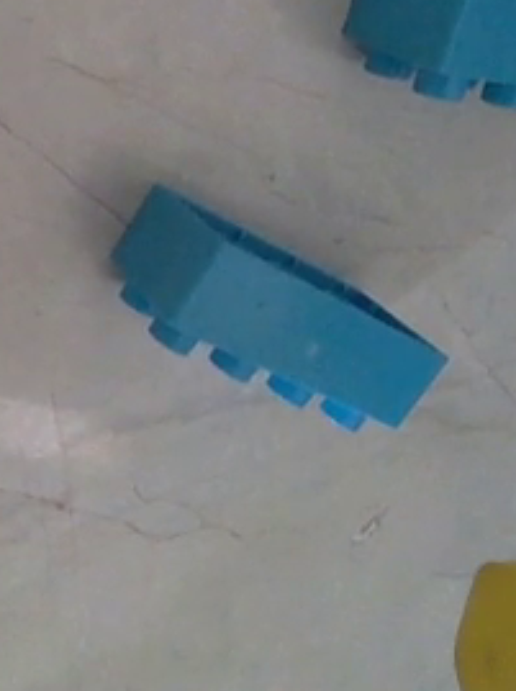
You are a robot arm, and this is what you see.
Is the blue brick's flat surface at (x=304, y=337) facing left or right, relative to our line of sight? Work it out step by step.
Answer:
Normal (right, down, forward): (0.44, 0.47, -0.76)
Result: right
